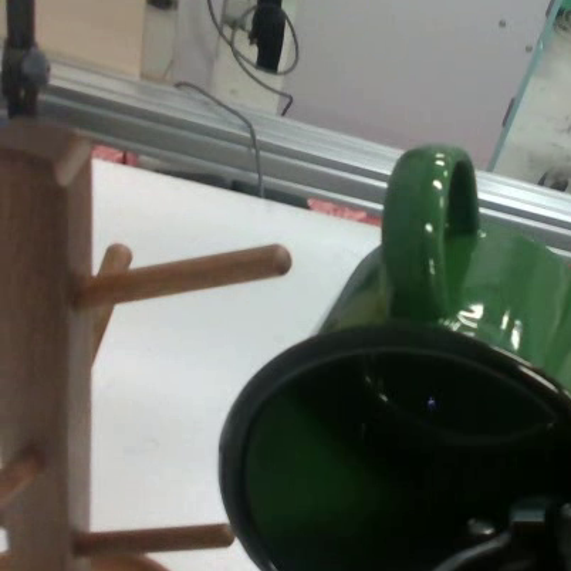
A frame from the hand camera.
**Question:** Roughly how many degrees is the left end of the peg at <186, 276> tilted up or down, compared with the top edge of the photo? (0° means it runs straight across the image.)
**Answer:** 10° down

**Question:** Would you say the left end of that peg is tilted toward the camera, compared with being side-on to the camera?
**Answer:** no

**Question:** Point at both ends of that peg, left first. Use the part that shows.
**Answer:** <74, 296> and <290, 256>

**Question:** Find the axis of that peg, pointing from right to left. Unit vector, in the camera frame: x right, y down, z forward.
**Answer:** x=-0.92, y=0.18, z=0.34

